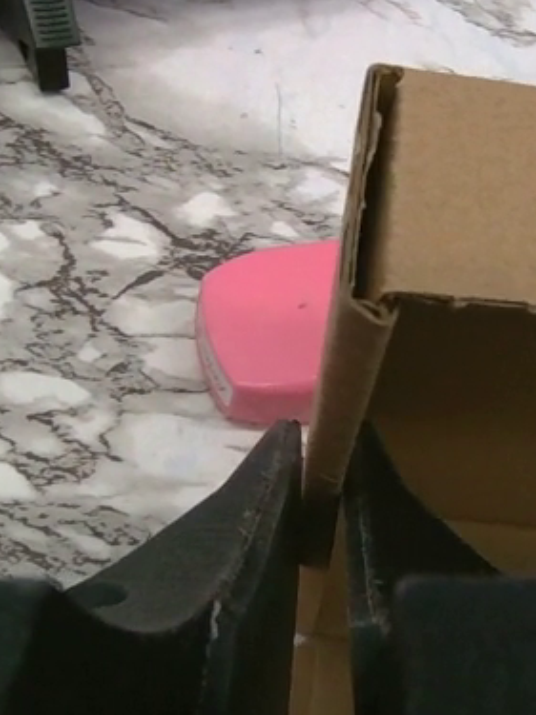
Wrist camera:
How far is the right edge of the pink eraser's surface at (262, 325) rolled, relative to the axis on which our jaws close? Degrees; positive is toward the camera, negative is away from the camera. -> -10
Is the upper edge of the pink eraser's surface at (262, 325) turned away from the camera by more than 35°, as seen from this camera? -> No
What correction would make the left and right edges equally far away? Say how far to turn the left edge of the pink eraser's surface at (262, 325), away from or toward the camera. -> Turn it away from the camera by 5°
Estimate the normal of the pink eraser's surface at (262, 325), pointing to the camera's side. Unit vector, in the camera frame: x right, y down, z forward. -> (0.08, -0.42, -0.91)
